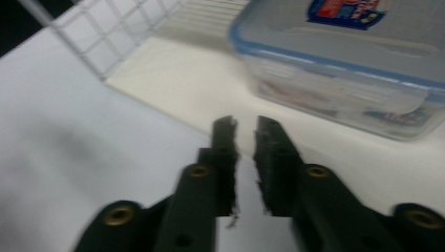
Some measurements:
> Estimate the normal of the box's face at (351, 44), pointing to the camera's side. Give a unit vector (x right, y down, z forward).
[-0.27, -0.53, -0.81]
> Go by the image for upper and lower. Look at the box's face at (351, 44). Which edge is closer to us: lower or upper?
the lower edge
